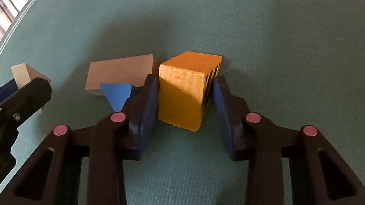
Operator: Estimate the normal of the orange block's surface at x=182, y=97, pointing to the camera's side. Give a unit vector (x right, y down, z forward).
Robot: x=-0.36, y=0.40, z=-0.84
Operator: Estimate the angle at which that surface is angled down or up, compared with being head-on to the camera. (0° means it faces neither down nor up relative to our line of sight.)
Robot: 24 deg down
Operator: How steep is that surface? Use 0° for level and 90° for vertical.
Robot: 44 deg
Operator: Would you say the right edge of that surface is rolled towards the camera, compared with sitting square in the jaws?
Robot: yes
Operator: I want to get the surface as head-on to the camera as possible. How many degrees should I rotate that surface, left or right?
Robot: turn it 23 deg right
